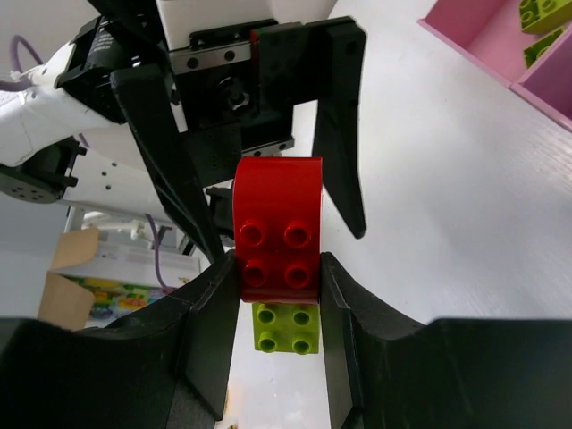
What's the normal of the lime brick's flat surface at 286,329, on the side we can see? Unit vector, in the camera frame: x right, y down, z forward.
x=-0.10, y=0.44, z=-0.89
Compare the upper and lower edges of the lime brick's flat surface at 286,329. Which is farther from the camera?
the lower edge
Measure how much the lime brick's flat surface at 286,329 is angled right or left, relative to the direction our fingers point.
5° left
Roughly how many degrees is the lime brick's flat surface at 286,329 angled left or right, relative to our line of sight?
8° left
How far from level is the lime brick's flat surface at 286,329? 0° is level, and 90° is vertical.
66°
